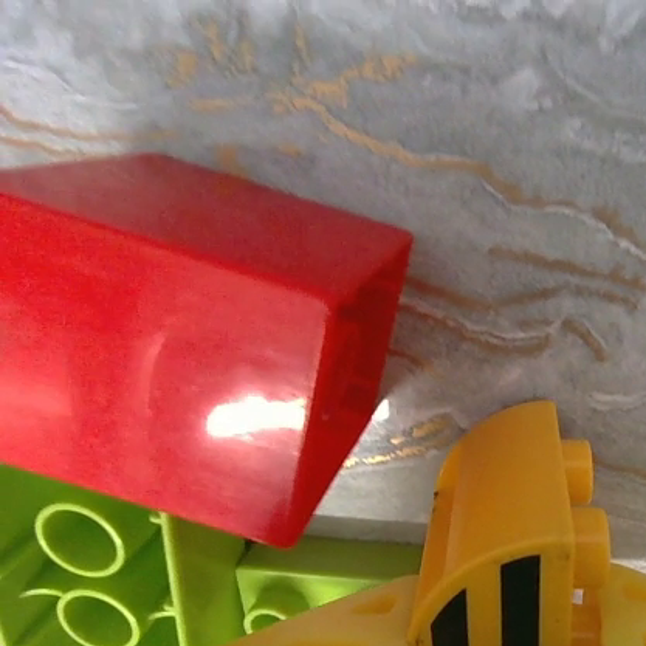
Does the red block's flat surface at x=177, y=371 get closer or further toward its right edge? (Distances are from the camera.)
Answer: Closer
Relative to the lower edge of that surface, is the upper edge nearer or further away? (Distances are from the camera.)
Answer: Nearer
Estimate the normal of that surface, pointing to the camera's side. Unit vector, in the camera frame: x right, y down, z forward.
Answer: [-0.33, 0.32, -0.89]
